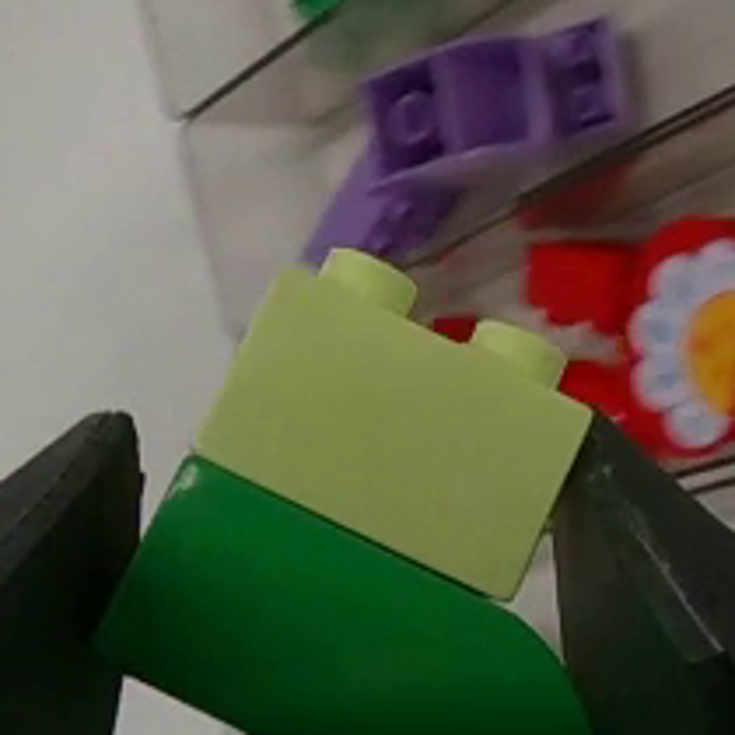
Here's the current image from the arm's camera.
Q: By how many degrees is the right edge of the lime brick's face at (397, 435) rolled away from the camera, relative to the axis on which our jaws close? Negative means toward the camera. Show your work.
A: Normal (right, down, forward): (0.09, -0.34, -0.94)
Line between the fingertips: (1.00, -0.01, -0.03)
Result: 7
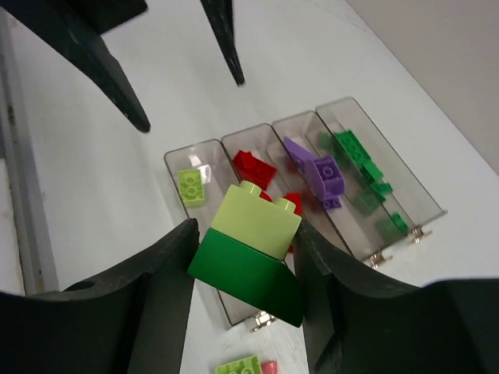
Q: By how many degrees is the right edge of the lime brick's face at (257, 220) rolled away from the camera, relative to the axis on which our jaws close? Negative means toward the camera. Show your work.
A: Normal (right, down, forward): (0.06, -0.24, -0.97)
Line between the fingertips: (1.00, -0.01, -0.03)
Result: 5
